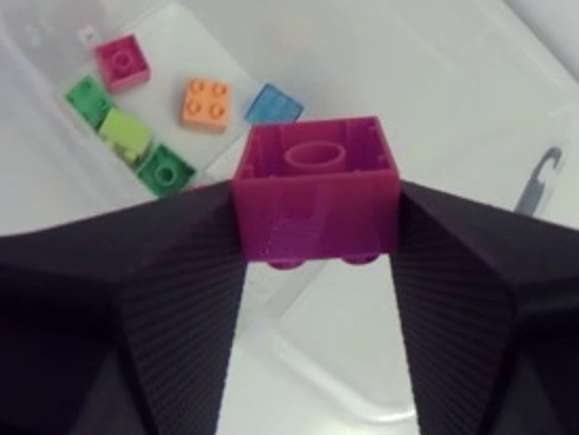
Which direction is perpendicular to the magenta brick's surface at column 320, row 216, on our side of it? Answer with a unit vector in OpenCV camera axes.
x=-0.07, y=0.55, z=-0.83
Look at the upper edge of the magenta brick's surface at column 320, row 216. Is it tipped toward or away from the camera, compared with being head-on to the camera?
Toward the camera.
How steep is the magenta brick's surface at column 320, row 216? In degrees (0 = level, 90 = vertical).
48°.
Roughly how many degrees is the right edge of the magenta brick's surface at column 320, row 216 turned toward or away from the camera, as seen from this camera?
Toward the camera by 1°.
